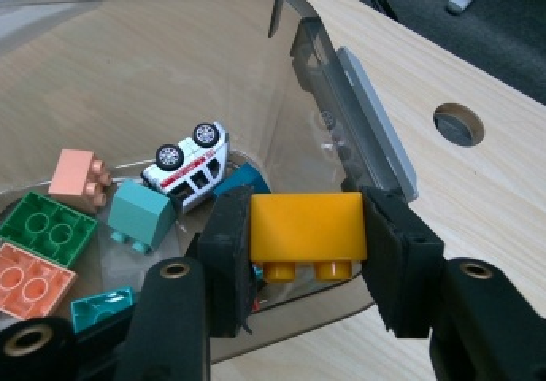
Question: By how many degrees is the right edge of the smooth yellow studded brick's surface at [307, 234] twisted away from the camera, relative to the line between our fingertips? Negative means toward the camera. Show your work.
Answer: Normal (right, down, forward): [-0.02, -0.25, -0.97]
Line between the fingertips: [1.00, 0.01, 0.00]
Result: -1

